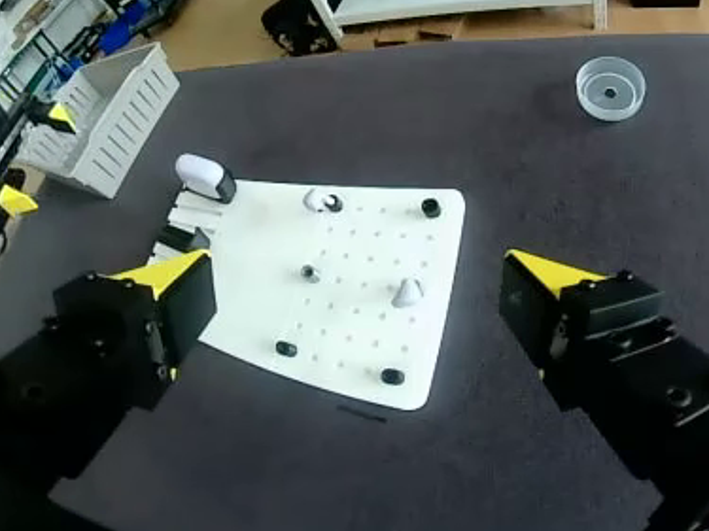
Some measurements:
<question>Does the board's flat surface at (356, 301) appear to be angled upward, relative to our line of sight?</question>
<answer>yes</answer>
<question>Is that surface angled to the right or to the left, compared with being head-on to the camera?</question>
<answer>to the left</answer>
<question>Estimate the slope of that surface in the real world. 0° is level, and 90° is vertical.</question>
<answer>0 degrees</answer>
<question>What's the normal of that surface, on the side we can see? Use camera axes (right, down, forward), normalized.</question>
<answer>x=-0.38, y=-0.34, z=-0.86</answer>
